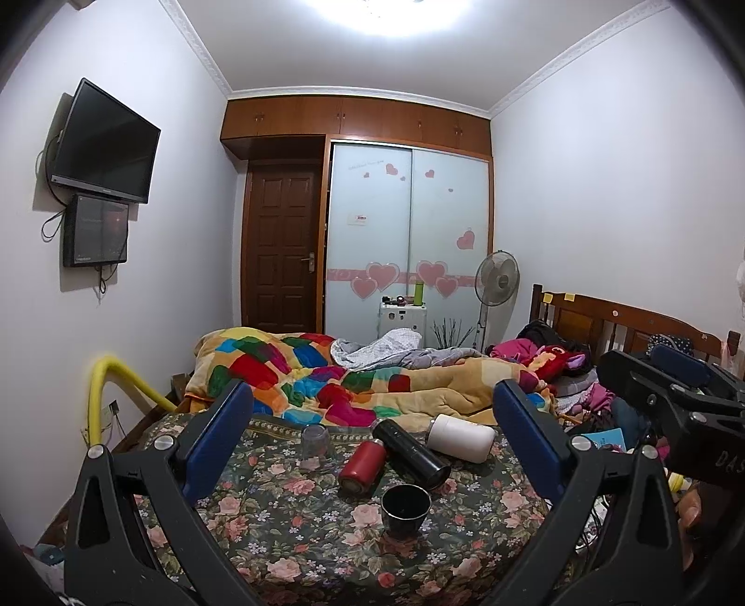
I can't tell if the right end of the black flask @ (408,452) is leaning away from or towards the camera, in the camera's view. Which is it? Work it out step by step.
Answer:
Ends: right (442,484); left (376,419)
Axis, left to right (right, down, forward): (0.49, 0.24, -0.84)
Result: Towards the camera.
